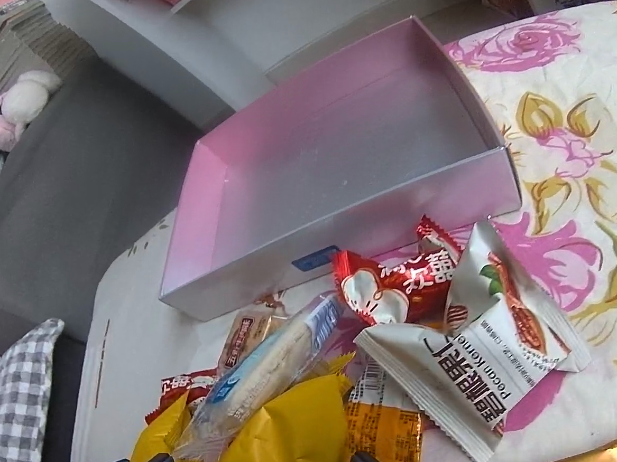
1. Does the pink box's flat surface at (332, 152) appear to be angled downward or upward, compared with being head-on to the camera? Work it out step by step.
Normal (right, down, forward): x=-0.57, y=-0.51, z=-0.64
Result: Up.
